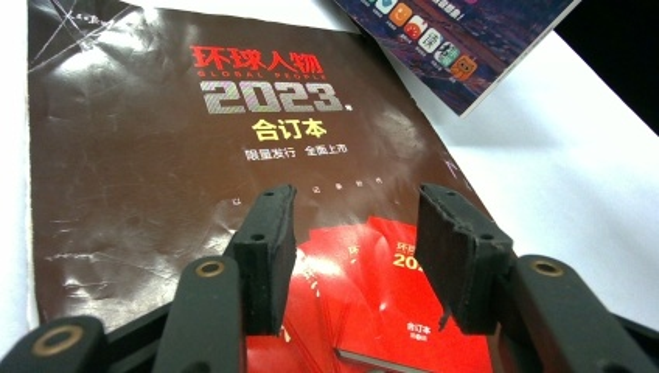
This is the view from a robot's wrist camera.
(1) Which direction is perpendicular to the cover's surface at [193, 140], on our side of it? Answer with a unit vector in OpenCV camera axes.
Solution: x=0.39, y=-0.53, z=-0.76
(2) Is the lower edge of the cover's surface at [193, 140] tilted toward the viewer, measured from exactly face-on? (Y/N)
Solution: Y
